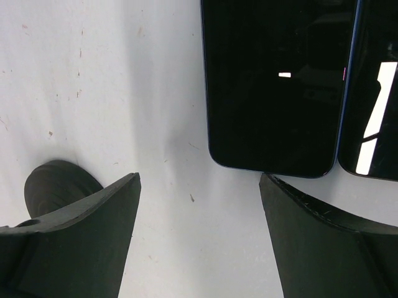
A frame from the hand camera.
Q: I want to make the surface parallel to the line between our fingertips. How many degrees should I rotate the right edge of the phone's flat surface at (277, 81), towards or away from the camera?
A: turn it away from the camera by 23°
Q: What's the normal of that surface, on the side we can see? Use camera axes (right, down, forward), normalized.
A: x=-0.41, y=0.33, z=-0.85
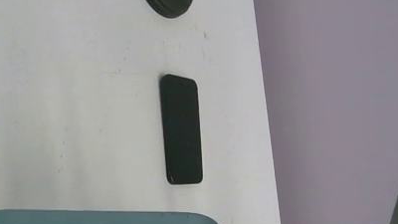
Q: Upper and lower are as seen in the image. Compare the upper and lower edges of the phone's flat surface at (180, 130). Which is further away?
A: upper
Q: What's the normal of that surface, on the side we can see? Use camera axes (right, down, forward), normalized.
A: x=0.81, y=-0.18, z=-0.56
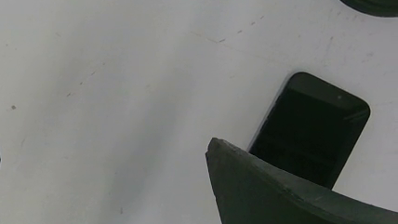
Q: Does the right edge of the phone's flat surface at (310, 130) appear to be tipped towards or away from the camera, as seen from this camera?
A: away
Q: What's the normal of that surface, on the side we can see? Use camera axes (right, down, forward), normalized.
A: x=0.09, y=-0.22, z=-0.97
